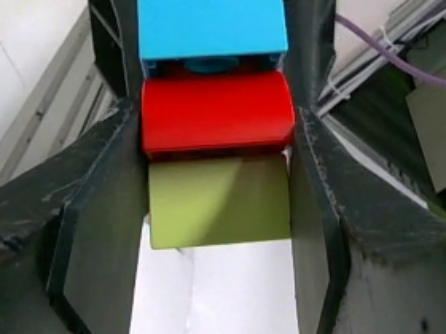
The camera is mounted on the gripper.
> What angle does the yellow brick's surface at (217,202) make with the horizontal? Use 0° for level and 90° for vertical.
64 deg
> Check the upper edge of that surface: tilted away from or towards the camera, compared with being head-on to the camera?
towards
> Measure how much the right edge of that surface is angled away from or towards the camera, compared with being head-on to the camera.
away by 2 deg
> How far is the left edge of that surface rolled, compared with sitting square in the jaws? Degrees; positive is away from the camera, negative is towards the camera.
-4
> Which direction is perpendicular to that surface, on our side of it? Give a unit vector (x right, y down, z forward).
[0.04, 0.21, -0.98]
